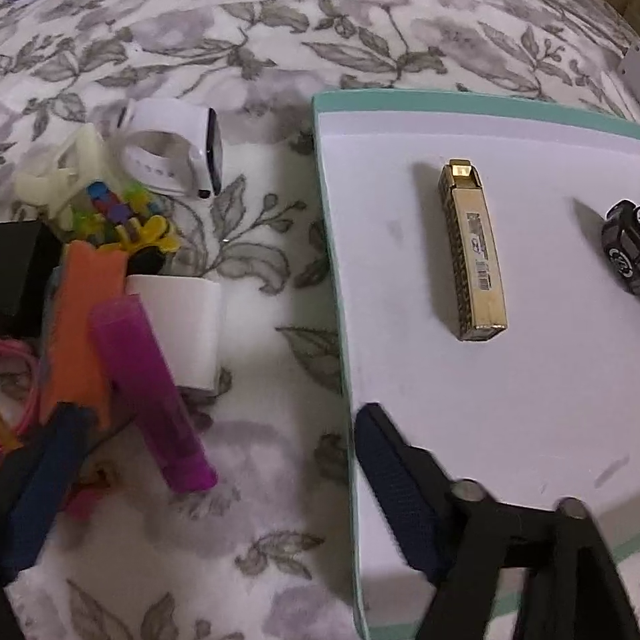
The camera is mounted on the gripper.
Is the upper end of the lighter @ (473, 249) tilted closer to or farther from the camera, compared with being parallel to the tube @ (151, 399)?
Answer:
farther from the camera
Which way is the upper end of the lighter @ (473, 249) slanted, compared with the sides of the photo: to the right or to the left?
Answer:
to the left
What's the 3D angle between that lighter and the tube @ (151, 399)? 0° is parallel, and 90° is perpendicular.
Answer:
44 degrees
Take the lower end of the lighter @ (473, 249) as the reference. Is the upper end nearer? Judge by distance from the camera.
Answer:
nope
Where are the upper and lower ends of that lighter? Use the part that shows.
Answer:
(454, 158) and (483, 341)
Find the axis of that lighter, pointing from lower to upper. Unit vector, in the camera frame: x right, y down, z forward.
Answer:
(0.03, -0.96, 0.28)
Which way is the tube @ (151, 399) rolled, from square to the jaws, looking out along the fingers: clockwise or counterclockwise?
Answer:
counterclockwise
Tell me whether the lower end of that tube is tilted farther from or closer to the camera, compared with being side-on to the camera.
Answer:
farther from the camera
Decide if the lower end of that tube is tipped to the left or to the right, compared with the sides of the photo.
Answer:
to the right
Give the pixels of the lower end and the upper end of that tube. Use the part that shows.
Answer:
(201, 493) and (105, 302)
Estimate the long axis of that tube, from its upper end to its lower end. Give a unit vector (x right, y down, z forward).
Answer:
(0.25, 0.88, 0.42)
